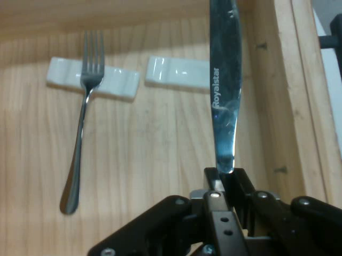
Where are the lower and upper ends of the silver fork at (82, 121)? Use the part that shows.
(65, 214) and (98, 31)
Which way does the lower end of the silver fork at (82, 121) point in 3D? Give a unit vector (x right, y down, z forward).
[-0.14, 0.98, -0.11]
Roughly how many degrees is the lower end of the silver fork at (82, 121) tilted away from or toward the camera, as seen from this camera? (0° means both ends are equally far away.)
5 degrees toward the camera.
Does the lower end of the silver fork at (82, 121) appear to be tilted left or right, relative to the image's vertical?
Left.
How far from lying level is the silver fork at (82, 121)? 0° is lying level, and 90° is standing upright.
6 degrees.
